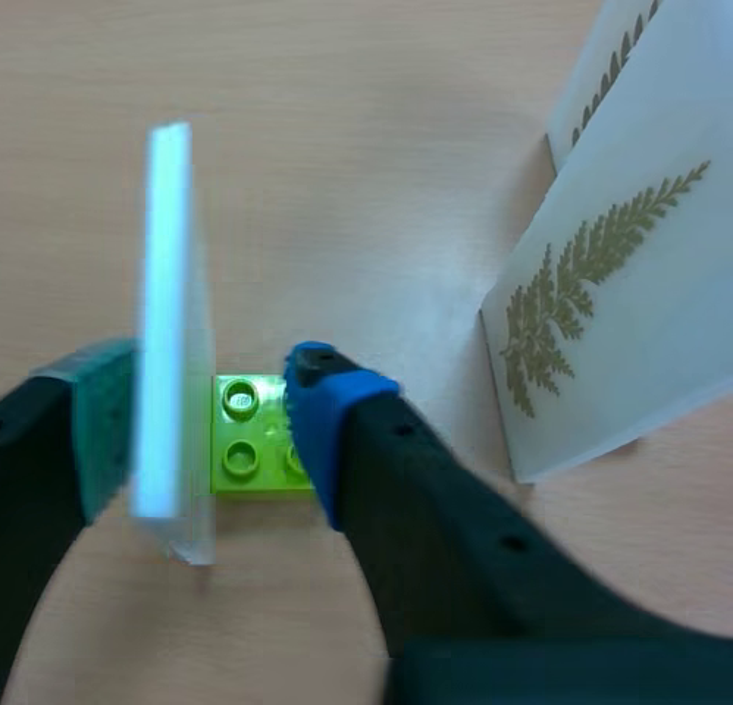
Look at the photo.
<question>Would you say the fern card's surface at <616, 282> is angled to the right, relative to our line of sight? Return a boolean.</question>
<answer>False</answer>
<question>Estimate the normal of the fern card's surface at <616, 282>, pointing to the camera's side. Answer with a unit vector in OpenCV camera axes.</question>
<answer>x=-0.99, y=0.11, z=-0.12</answer>
